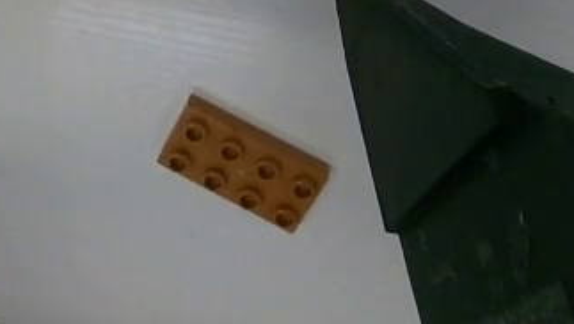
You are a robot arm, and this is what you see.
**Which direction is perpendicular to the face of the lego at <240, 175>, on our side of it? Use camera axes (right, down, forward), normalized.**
x=-0.03, y=0.53, z=-0.85

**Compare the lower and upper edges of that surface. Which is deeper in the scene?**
Lower

